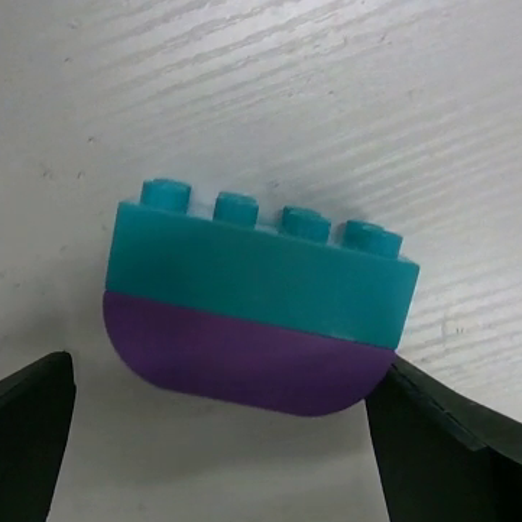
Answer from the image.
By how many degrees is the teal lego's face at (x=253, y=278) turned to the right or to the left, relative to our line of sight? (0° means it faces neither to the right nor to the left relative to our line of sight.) 3° right
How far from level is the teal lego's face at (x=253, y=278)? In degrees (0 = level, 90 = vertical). 4°
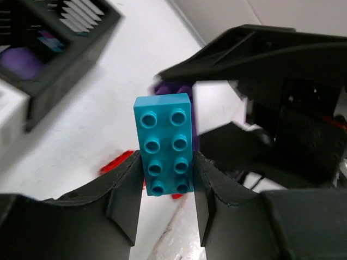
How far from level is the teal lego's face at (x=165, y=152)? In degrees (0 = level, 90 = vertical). 54°
